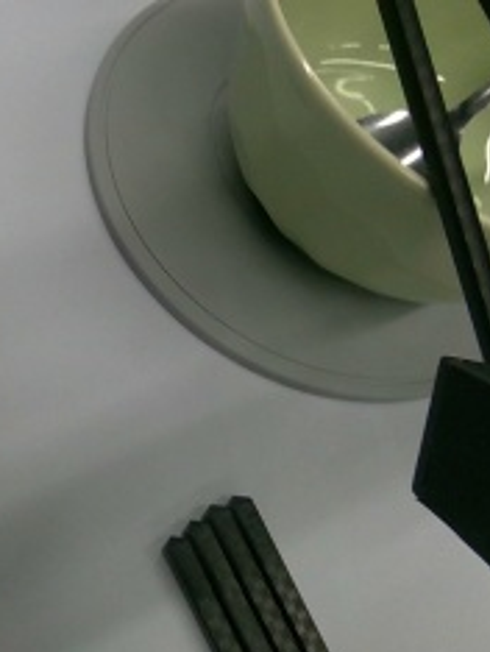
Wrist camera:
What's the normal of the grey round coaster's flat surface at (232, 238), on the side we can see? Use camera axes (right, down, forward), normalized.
(0.39, -0.36, -0.85)
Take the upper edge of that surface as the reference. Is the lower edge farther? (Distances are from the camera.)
No.
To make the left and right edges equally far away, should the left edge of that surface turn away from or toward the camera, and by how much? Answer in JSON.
{"turn": "away", "degrees": 24}
